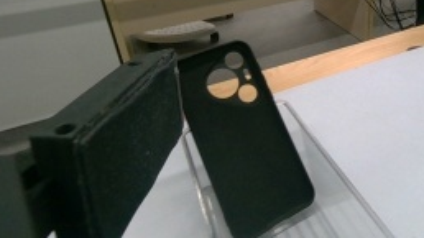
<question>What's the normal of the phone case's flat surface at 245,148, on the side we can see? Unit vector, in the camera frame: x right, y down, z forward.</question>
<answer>(0.06, -0.16, -0.98)</answer>
